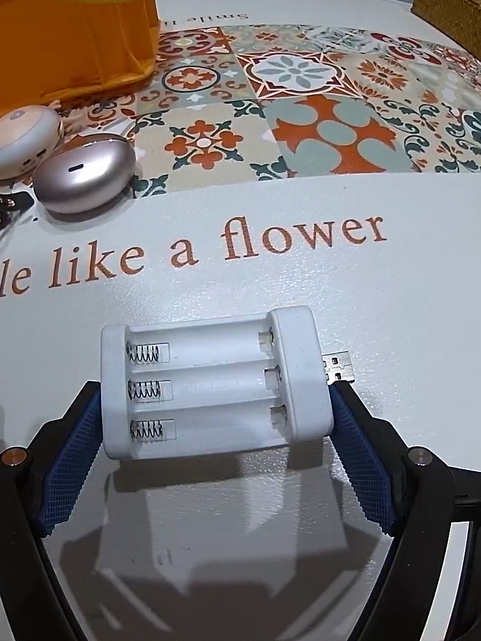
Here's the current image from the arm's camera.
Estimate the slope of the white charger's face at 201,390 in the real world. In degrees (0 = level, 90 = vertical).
5 deg
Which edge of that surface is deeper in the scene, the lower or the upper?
the upper edge
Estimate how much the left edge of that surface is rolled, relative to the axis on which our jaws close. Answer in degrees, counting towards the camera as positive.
1
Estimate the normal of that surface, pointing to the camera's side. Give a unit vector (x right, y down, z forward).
[0.08, -0.41, -0.91]
